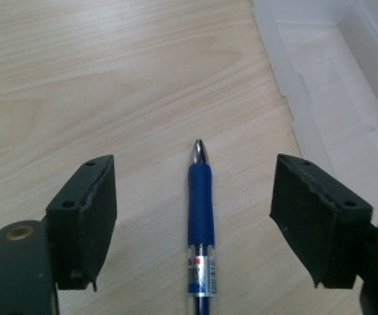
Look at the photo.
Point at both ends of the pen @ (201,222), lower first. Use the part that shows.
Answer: (202,314) and (200,139)
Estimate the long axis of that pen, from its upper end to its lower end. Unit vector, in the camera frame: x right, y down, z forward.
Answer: x=-0.01, y=0.87, z=-0.49
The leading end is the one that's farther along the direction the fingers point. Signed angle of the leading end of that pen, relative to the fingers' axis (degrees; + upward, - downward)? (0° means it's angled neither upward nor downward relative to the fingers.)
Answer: 43
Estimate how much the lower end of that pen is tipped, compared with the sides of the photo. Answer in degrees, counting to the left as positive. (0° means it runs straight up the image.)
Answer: -1
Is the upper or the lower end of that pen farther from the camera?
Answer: upper
